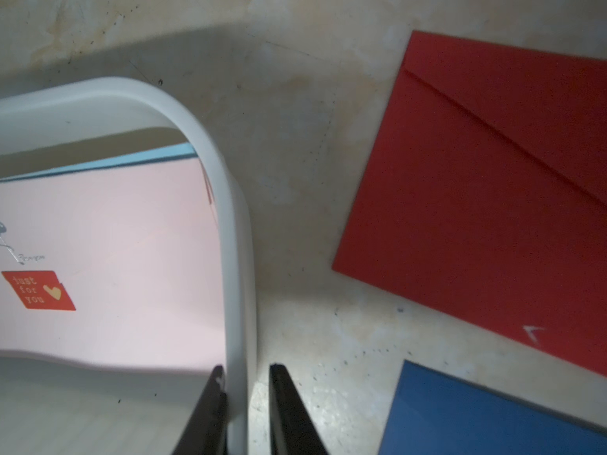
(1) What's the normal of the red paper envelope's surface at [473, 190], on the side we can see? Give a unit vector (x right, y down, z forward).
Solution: x=-0.03, y=0.00, z=-1.00
